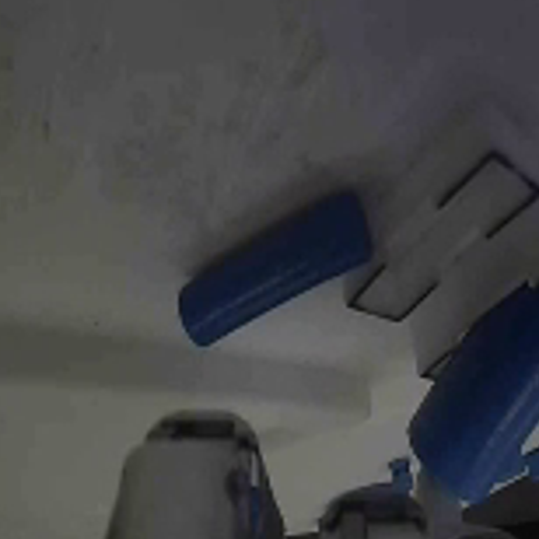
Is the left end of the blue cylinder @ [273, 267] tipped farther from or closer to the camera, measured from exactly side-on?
farther
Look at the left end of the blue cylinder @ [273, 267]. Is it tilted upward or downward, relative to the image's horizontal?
down
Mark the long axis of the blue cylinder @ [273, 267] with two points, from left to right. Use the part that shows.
[181, 320] and [366, 223]
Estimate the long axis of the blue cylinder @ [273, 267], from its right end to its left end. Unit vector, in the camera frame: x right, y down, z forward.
[-0.86, 0.35, 0.37]
